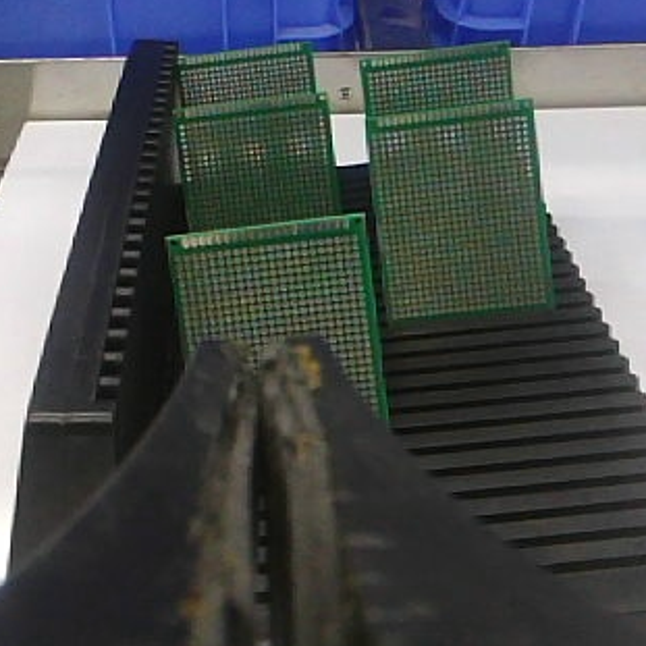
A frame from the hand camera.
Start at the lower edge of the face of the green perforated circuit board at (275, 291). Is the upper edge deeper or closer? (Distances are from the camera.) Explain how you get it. Normal (right, down, forward): (0.06, 0.36, -0.93)
Result: Closer.
